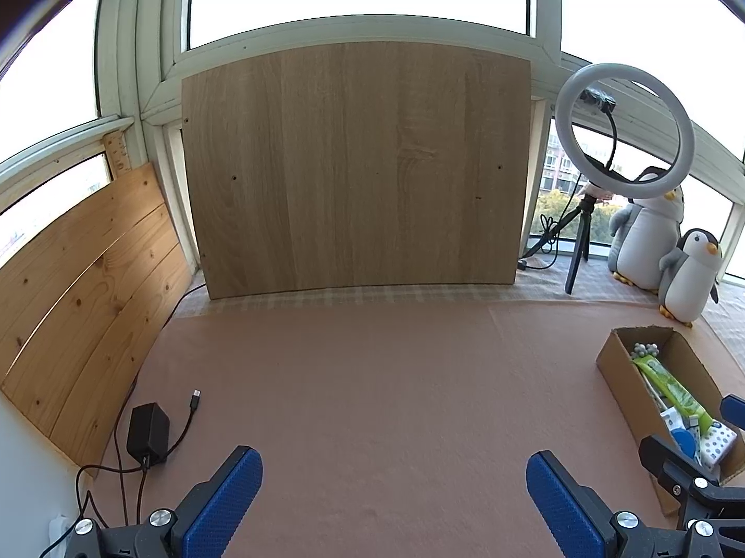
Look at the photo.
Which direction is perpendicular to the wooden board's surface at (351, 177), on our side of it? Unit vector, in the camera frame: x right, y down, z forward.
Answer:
[0.02, 0.37, -0.93]
